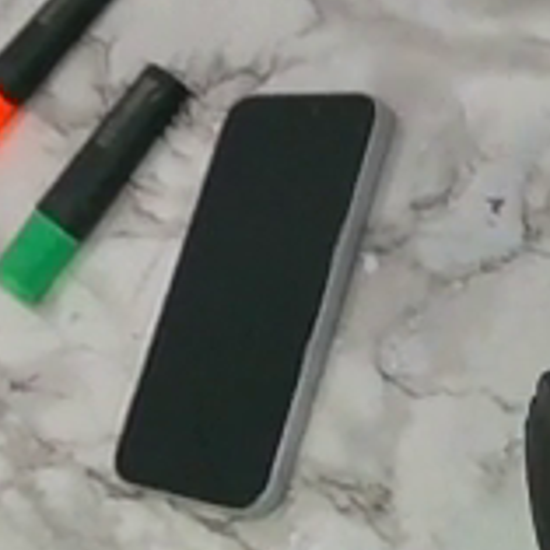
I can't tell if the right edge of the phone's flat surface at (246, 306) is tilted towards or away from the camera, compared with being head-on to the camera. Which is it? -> Towards the camera
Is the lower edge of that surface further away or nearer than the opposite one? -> Nearer
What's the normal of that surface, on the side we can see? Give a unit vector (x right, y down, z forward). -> [-0.58, -0.37, -0.73]
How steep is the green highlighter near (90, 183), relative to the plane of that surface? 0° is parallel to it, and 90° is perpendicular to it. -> 3°
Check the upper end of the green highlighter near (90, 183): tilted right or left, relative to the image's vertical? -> Right
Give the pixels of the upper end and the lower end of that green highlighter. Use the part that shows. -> (170, 74) and (10, 293)
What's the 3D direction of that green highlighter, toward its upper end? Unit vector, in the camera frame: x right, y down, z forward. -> [0.59, -0.81, 0.01]
